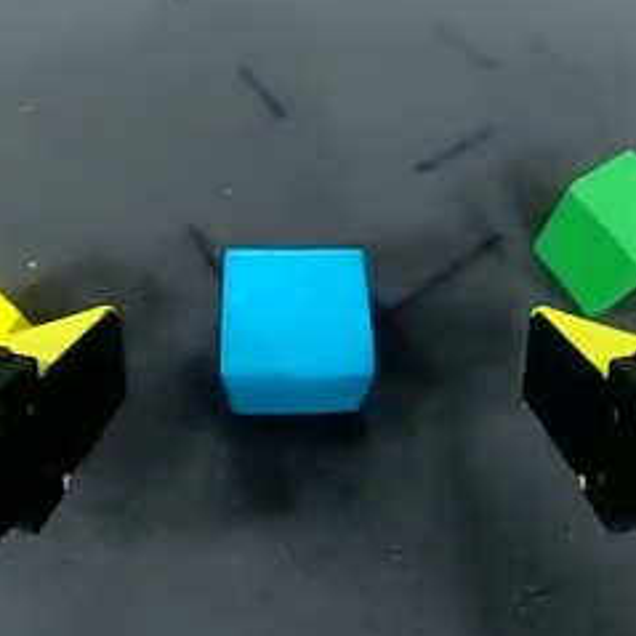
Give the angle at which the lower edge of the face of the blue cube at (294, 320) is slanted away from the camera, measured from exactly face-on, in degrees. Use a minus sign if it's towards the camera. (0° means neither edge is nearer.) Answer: -23
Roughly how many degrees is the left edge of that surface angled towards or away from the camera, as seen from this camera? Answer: 0°
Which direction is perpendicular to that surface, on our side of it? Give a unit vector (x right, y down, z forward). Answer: x=0.04, y=-0.40, z=-0.91
